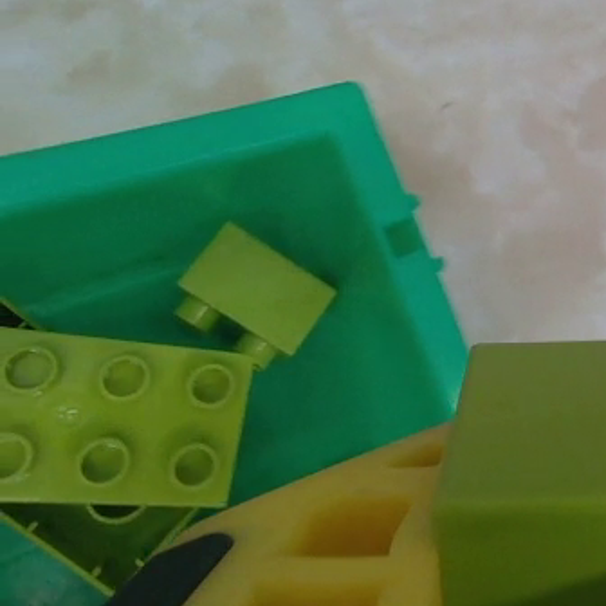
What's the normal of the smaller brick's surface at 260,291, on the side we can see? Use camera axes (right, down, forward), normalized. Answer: [0.12, -0.06, -0.99]
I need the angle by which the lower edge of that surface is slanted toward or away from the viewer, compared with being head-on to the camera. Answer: 4 deg toward
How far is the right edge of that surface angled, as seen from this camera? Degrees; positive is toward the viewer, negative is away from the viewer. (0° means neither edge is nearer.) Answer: -4
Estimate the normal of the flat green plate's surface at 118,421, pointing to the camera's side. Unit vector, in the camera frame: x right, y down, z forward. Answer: [0.17, -0.16, -0.97]
